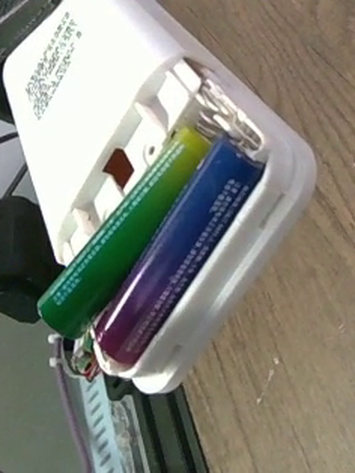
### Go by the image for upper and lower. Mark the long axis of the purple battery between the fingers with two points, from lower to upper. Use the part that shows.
(x=106, y=357) and (x=245, y=151)

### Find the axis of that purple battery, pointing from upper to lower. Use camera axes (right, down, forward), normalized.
(-0.52, 0.77, 0.38)

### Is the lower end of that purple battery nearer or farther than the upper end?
farther

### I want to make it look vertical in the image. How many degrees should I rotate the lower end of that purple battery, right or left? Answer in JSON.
{"turn": "right", "degrees": 34}

